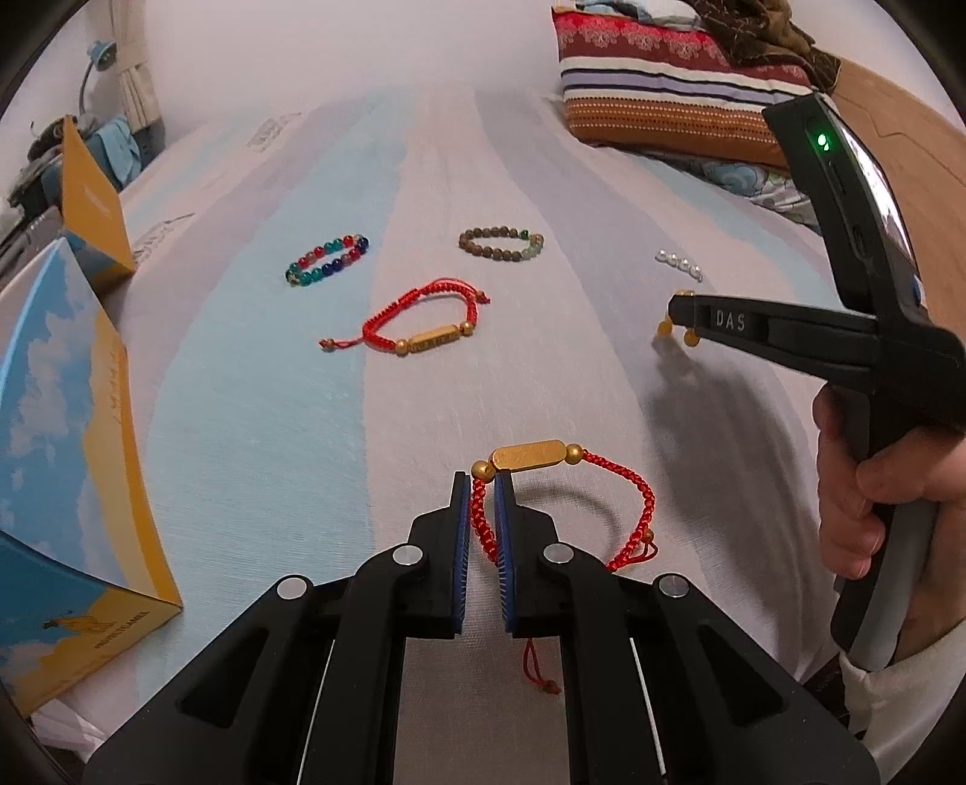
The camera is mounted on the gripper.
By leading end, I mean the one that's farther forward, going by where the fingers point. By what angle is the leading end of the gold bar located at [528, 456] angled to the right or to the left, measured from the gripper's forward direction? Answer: To the right by 74 degrees.
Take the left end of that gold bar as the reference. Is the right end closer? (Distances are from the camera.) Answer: No.
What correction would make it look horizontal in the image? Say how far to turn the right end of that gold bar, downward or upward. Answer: Turn it downward by 7 degrees.
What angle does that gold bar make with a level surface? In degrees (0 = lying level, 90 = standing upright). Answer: 7 degrees.
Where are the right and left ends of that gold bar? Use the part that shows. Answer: [566, 451] and [490, 461]
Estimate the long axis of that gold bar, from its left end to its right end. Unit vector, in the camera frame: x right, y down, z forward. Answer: [0.96, -0.05, 0.28]
